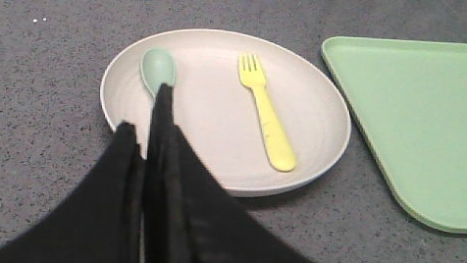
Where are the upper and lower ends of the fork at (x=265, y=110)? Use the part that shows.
(x=245, y=53) and (x=287, y=171)
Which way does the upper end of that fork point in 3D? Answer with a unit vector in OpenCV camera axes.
[-0.17, -0.69, 0.71]
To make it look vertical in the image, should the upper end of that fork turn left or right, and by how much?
Turn it right by 20 degrees
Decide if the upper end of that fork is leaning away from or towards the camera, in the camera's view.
Away from the camera
